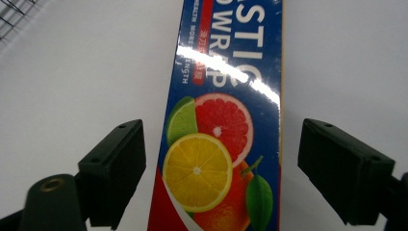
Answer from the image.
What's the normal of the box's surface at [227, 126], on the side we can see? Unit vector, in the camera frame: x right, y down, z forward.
x=-0.08, y=-0.24, z=-0.97
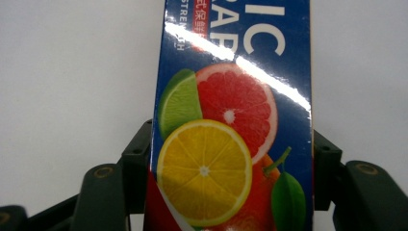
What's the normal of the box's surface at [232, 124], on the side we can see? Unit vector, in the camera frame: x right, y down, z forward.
x=-0.04, y=-0.12, z=-0.99
